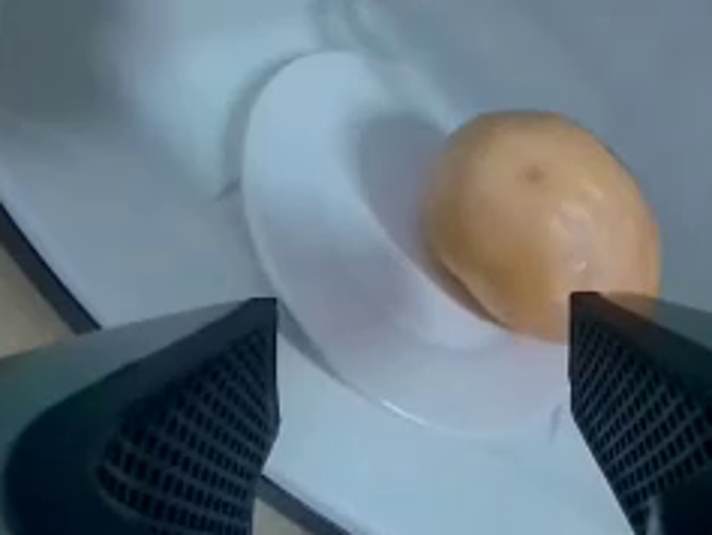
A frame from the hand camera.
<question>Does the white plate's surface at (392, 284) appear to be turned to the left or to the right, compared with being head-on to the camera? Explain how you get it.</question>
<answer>Normal (right, down, forward): [0.55, -0.36, -0.76]
Result: to the right</answer>
